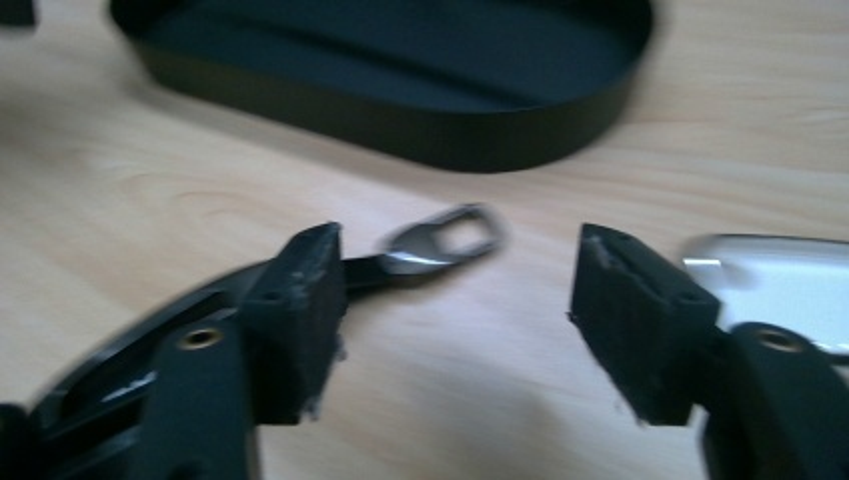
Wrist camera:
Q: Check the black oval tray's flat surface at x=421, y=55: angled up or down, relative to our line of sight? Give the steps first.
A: Normal (right, down, forward): [-0.07, -0.57, -0.81]
Result: Up
